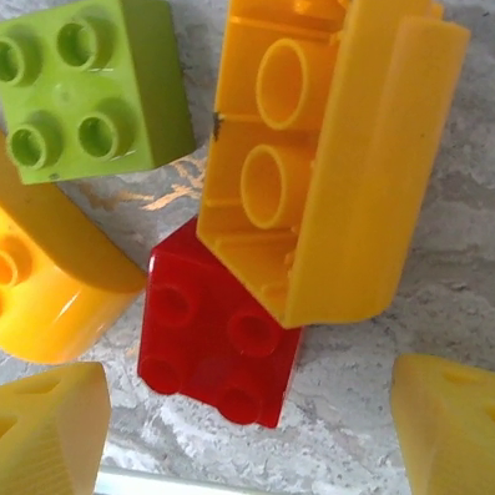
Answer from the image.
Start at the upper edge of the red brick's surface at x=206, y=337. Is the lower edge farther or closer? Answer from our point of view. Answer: farther
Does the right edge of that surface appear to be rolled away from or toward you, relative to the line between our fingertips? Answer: toward me
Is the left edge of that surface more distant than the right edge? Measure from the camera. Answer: yes
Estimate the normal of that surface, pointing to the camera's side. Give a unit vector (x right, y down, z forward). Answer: [-0.31, 0.31, -0.90]
